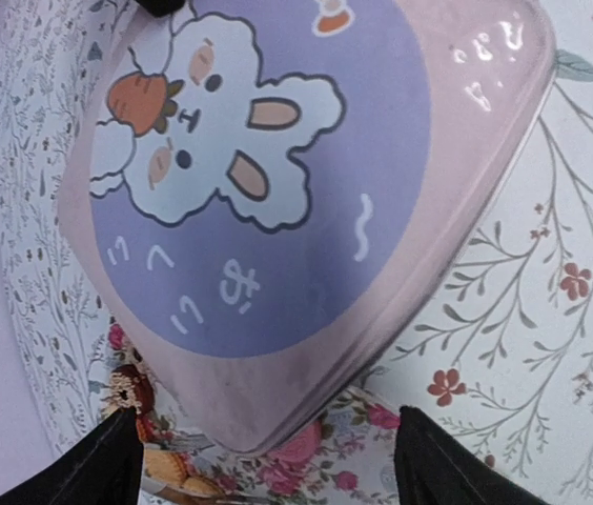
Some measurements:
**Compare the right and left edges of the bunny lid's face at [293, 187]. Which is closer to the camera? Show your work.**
Normal (right, down, forward): [-0.47, 0.05, -0.88]
Result: The right edge

